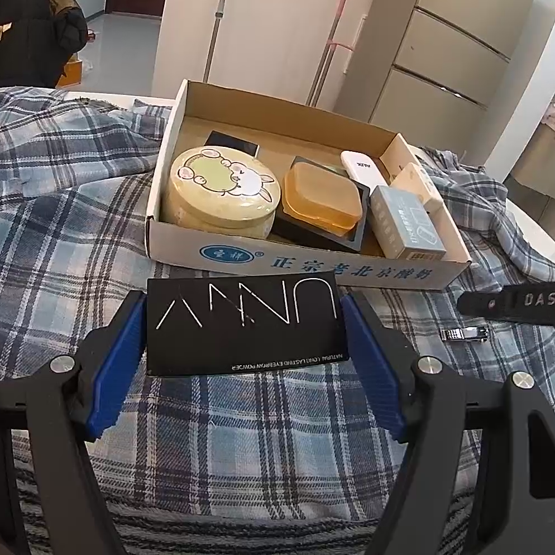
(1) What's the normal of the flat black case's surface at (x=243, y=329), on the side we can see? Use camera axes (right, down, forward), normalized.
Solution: (0.24, -0.33, -0.91)
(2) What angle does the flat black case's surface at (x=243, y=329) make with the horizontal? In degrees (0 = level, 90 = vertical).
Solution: 18 degrees
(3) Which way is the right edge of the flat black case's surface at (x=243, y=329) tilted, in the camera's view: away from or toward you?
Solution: away
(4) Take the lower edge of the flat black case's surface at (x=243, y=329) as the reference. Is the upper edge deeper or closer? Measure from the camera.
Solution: deeper
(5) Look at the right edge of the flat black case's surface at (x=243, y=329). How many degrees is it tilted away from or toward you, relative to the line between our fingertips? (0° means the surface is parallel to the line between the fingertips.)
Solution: 8 degrees away
